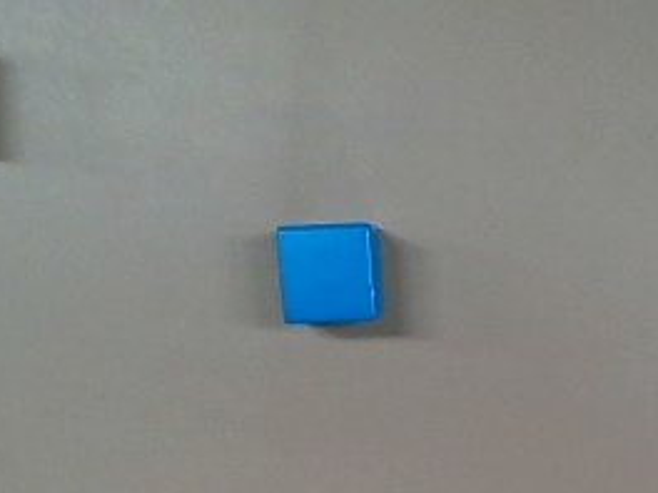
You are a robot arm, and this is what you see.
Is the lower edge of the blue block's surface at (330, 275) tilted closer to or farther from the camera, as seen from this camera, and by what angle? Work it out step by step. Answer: Normal (right, down, forward): x=-0.17, y=0.03, z=-0.98
Result: Farther by 3 deg
